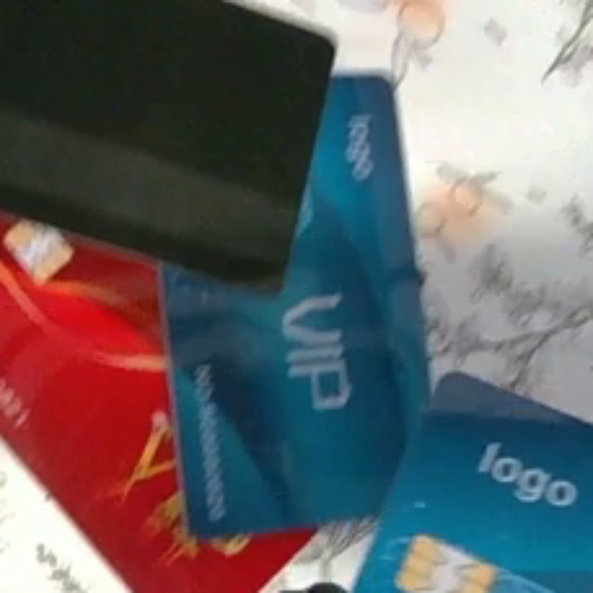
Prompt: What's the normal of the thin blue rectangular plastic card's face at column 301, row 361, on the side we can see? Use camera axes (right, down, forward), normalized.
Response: x=0.46, y=-0.07, z=-0.88

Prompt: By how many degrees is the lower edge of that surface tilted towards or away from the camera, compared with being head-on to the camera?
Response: Towards by 1 degree.

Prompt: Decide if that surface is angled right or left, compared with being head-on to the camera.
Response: Right.

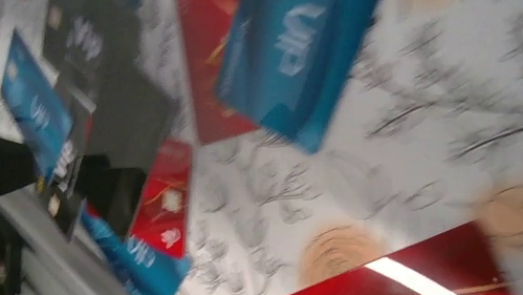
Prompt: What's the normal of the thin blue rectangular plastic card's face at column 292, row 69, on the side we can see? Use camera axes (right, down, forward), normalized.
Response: x=-0.63, y=0.04, z=-0.78

